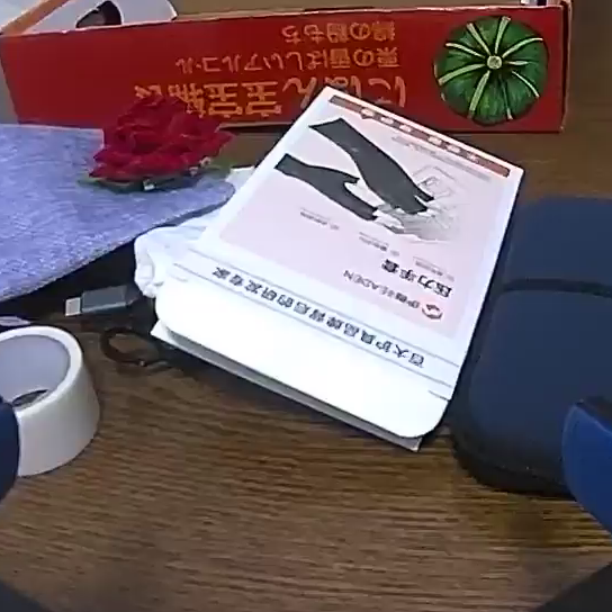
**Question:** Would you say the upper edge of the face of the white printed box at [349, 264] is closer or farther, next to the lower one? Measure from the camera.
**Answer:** Farther

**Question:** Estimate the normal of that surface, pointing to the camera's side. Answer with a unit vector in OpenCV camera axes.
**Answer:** (0.23, -0.69, -0.69)

